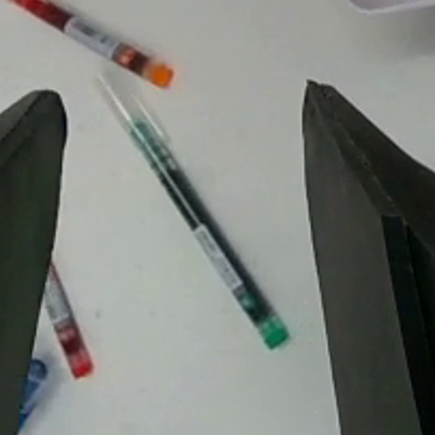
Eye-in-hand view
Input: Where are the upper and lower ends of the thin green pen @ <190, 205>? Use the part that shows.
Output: <106, 72> and <279, 347>
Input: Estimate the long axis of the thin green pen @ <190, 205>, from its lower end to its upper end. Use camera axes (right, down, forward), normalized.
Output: [-0.54, -0.83, 0.13]
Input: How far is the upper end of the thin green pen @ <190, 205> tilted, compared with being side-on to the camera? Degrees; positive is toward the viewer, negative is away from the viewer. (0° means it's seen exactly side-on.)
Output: -10
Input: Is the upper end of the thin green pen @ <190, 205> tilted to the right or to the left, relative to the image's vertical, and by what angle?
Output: left by 32°
